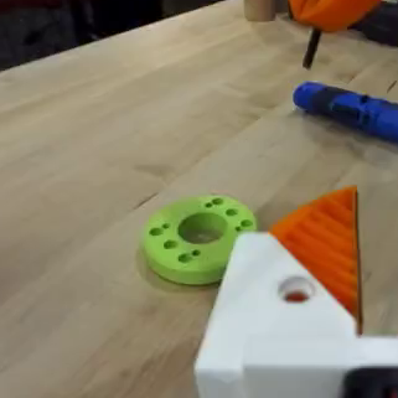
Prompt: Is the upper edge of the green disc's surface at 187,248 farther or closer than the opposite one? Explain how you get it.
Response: Normal (right, down, forward): x=-0.07, y=-0.78, z=-0.62
Result: Farther

